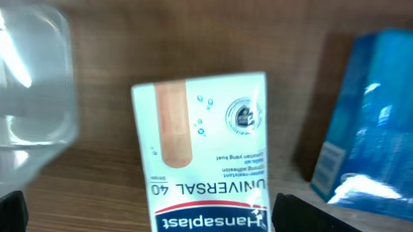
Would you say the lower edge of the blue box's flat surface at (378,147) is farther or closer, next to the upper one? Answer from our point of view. Farther.
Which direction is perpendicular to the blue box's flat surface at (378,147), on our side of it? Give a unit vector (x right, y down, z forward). x=0.02, y=0.19, z=-0.98
